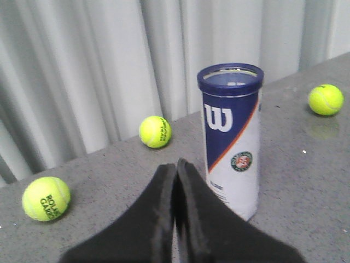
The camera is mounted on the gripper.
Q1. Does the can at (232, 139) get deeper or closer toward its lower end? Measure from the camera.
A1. Deeper

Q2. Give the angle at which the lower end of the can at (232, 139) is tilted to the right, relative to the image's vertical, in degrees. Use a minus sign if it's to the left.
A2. 3

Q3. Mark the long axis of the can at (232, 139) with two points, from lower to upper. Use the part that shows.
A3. (237, 219) and (228, 63)

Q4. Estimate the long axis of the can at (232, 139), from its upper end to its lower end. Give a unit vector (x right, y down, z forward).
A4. (0.14, 0.85, 0.50)

